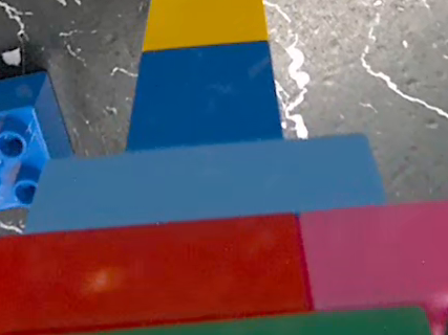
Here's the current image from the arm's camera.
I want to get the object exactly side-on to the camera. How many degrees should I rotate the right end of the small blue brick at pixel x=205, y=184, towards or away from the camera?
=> Turn it 3° towards the camera
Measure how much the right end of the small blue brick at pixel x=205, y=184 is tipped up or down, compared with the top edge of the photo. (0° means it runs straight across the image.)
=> 6° up
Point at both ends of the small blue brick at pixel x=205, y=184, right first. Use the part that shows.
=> x=381, y=167 and x=26, y=201
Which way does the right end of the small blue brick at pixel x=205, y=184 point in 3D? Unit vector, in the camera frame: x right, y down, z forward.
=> x=0.99, y=-0.09, z=0.08
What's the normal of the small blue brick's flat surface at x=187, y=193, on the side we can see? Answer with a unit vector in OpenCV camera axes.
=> x=-0.02, y=-0.82, z=-0.57
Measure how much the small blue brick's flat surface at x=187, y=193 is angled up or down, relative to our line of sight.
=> 53° up
